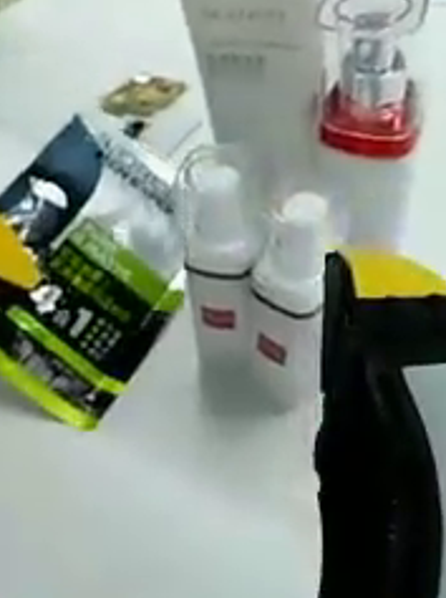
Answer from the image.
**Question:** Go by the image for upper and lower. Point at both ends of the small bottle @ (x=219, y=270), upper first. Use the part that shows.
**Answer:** (x=212, y=165) and (x=221, y=374)

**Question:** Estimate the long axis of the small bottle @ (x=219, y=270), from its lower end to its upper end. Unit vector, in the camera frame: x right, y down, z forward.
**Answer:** [-0.04, -0.67, -0.74]

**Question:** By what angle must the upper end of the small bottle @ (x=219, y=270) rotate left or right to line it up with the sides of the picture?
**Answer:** turn it right by 2 deg

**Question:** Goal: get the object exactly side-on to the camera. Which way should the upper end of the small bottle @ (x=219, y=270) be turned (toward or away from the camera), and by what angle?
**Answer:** turn it away from the camera by 47 deg

